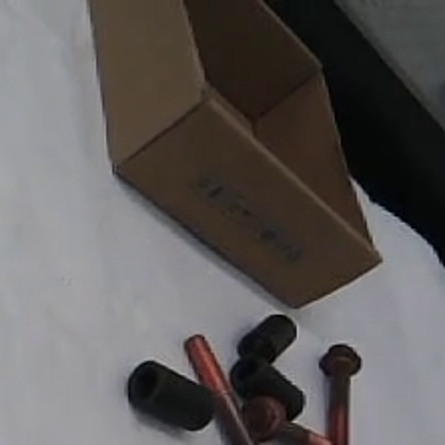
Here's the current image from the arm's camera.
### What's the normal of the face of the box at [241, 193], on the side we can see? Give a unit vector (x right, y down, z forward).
x=0.07, y=0.65, z=-0.76

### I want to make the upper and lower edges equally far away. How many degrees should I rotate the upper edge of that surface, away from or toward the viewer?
turn it 39 deg away from the viewer

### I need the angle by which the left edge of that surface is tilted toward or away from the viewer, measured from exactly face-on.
6 deg toward the viewer

